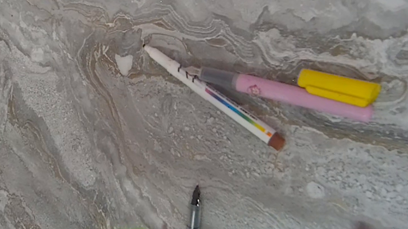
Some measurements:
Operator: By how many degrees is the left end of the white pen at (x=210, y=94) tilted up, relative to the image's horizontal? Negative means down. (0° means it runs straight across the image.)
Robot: 35
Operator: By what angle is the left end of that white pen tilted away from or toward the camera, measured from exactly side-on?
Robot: away by 24 deg
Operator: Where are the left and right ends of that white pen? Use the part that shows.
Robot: (x=143, y=46) and (x=283, y=146)
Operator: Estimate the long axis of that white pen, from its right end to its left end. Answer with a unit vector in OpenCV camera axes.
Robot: x=-0.75, y=-0.54, z=0.37
